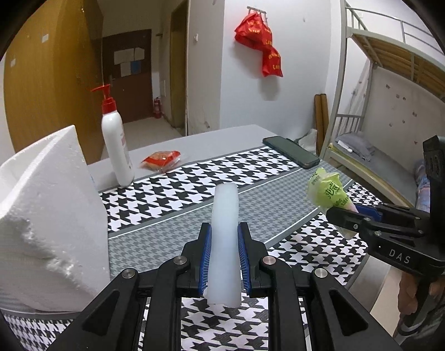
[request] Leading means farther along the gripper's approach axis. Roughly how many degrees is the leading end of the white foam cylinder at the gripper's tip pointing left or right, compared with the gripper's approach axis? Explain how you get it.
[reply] Ends: upper column 226, row 183; lower column 222, row 307
Axis, lower to upper (right, down, forward): x=0.04, y=-0.68, z=0.73
Fingers: x=0.00, y=-0.22, z=0.98
Result: Right by 3°
